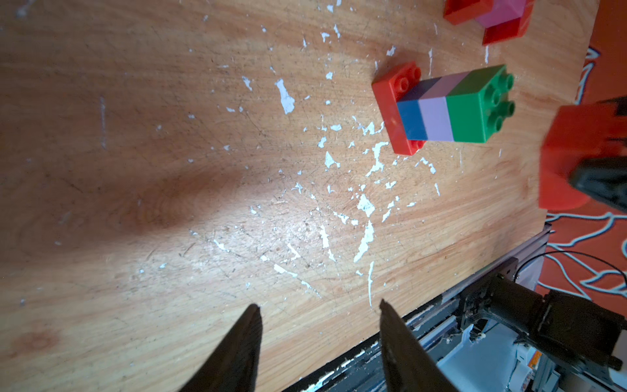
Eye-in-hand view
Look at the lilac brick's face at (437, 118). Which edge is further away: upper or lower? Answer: The lower edge
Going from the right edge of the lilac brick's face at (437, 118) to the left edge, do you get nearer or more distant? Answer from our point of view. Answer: More distant
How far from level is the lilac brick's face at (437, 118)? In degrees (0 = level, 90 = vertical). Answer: 90 deg
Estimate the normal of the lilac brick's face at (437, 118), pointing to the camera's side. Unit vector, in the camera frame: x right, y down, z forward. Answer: (-0.74, 0.62, -0.26)
